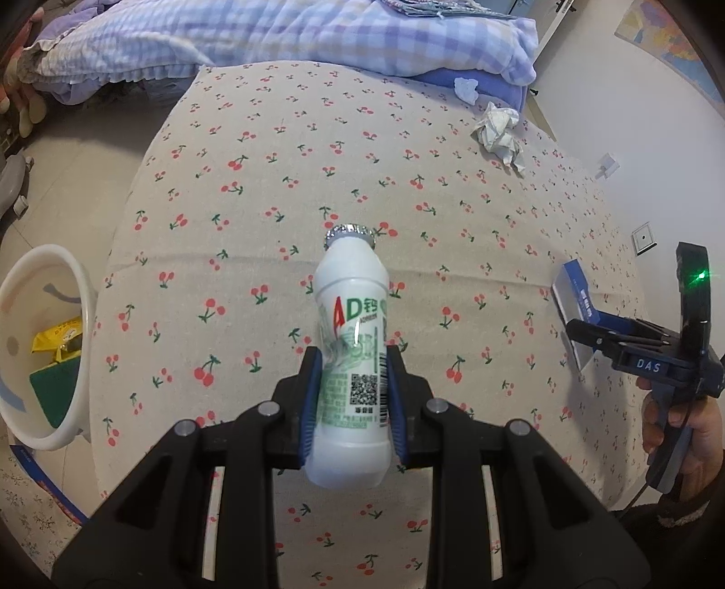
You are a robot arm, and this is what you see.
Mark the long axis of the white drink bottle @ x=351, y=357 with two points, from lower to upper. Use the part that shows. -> x=353, y=488 and x=349, y=224
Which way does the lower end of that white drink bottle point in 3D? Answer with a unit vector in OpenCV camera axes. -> x=0.03, y=0.92, z=-0.38
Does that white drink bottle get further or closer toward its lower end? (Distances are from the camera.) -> Closer.
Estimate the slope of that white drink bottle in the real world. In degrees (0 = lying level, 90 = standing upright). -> 2 deg.
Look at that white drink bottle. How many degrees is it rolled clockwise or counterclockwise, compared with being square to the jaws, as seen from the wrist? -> 1 deg counterclockwise.
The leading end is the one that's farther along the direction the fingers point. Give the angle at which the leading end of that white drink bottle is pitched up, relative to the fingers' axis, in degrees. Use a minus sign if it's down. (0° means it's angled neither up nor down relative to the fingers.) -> 50
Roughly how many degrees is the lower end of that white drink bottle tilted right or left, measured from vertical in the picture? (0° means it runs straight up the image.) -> 1 deg right.
